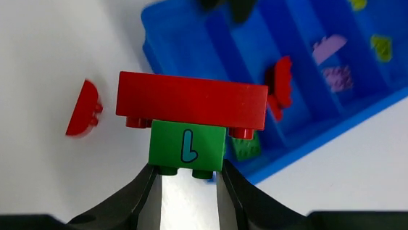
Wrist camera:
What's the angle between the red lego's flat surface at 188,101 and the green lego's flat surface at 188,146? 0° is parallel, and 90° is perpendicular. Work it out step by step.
Normal (right, down, forward): (0.02, -0.04, -1.00)
Other normal: (0.04, 0.02, -1.00)
Result: 4 deg
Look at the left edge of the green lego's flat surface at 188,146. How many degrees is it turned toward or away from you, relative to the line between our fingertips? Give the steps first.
Normal (right, down, forward): (0.04, 0.02, -1.00)
Line between the fingertips: (1.00, 0.00, 0.04)
Result: 0 deg
